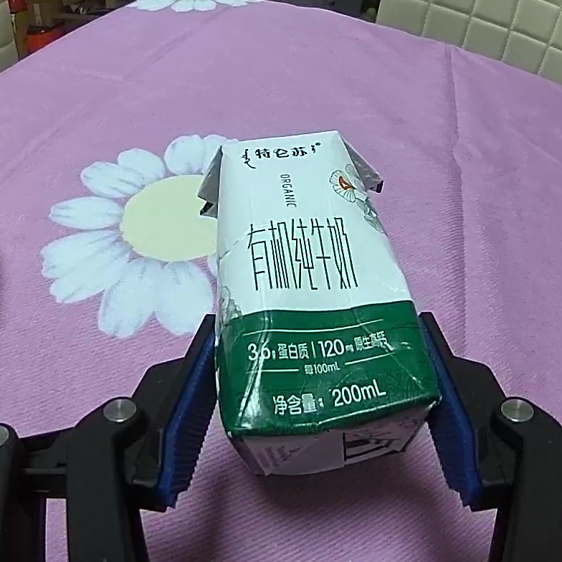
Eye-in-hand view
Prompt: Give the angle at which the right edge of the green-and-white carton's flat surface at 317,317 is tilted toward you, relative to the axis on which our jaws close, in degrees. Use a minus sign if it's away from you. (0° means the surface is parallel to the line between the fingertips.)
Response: -3

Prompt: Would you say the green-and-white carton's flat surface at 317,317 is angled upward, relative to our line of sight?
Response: yes

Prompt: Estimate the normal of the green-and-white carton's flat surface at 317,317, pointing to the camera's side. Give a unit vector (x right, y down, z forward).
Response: x=0.00, y=-0.57, z=-0.82

